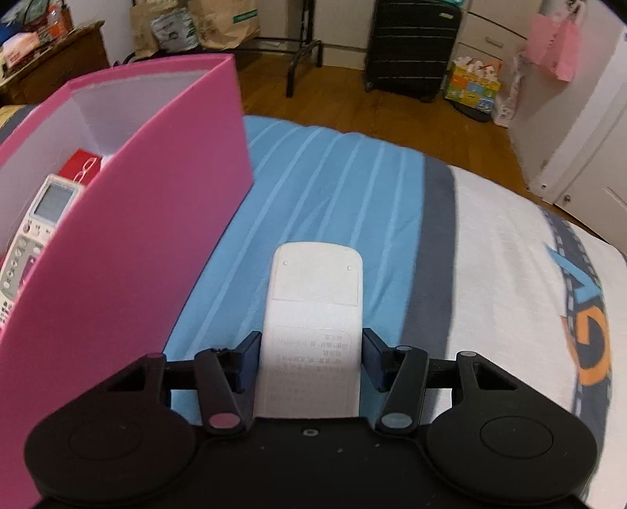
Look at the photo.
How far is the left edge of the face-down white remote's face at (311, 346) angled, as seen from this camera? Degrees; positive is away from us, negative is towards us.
1
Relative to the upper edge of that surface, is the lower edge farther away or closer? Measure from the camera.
Closer.
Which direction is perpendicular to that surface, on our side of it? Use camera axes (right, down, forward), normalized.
[-0.01, -0.45, -0.89]
